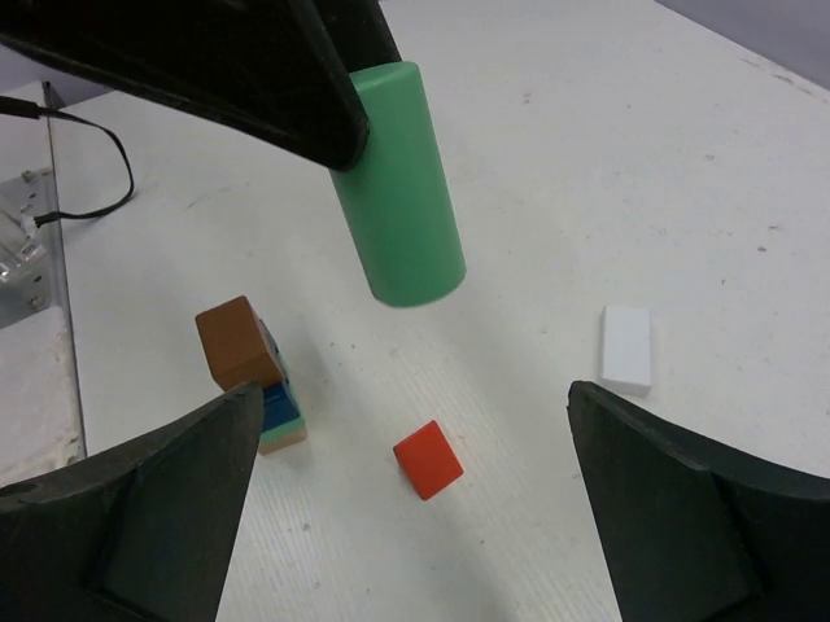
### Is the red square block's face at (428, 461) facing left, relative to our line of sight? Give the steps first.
Normal (right, down, forward): (0.31, -0.04, -0.95)
Result: No

